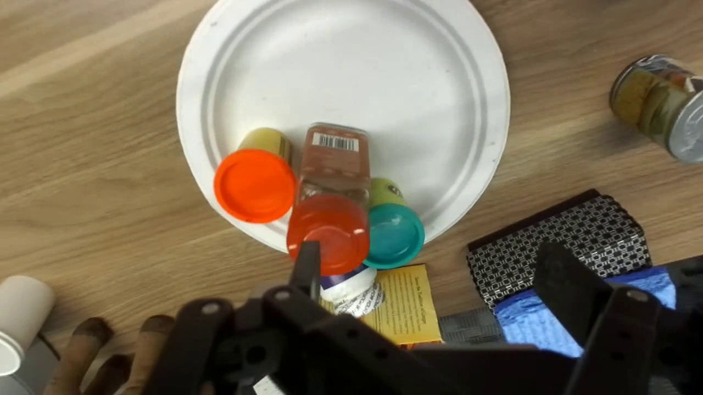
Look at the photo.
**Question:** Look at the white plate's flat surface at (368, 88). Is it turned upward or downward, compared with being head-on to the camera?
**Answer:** Down

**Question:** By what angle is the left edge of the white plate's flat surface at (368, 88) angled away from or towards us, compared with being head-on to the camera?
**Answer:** 2 degrees towards

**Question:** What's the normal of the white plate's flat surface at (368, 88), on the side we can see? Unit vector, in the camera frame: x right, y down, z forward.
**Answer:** (0.00, 0.57, -0.82)

